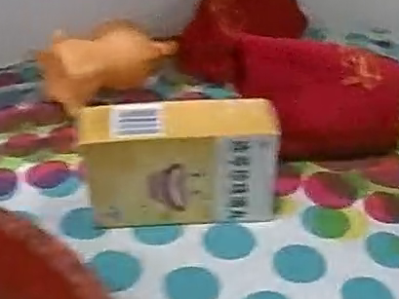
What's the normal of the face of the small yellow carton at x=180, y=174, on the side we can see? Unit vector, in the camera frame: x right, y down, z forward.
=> [0.08, 0.56, -0.82]
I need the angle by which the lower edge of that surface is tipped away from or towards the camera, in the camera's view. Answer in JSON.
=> {"direction": "away", "degrees": 37}
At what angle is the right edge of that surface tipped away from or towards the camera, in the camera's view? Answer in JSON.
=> {"direction": "away", "degrees": 4}
